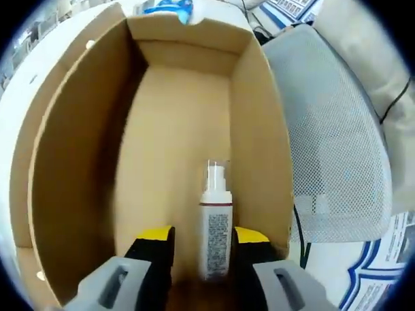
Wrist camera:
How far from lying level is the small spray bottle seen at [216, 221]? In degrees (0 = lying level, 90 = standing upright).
6°.
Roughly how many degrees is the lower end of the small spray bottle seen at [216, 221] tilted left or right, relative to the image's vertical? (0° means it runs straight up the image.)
1° left.
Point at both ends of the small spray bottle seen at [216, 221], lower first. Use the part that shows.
[214, 280] and [216, 160]
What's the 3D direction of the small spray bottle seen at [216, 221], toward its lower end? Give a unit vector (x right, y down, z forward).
x=-0.01, y=0.93, z=-0.38
